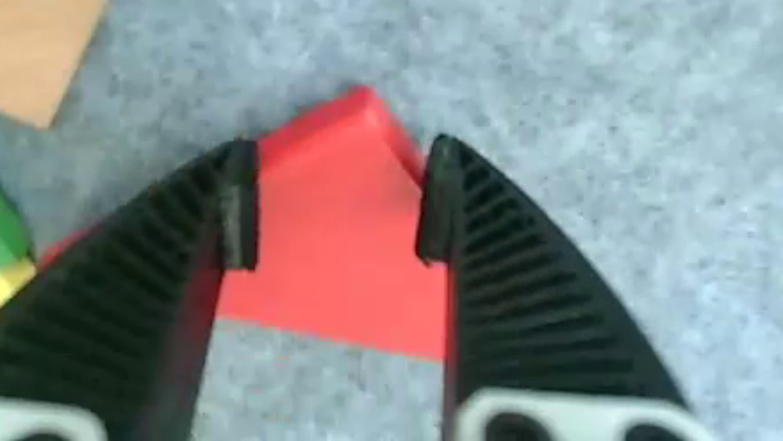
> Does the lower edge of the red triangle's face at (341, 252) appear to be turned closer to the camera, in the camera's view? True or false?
false
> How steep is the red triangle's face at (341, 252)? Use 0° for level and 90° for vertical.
5 degrees
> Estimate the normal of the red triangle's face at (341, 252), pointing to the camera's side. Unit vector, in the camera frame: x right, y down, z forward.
[0.02, 0.73, -0.69]
